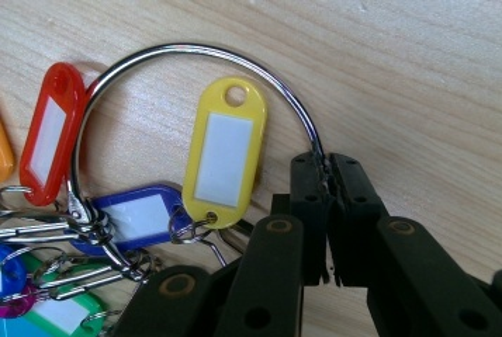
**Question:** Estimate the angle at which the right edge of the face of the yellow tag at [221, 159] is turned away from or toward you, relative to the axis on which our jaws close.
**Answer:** 0 degrees

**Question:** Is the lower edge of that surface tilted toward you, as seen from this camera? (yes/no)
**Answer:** no

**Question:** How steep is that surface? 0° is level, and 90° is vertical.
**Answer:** 4 degrees

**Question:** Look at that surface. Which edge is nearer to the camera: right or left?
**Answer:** right

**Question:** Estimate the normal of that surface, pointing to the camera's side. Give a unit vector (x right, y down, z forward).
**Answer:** x=-0.14, y=0.25, z=-0.96

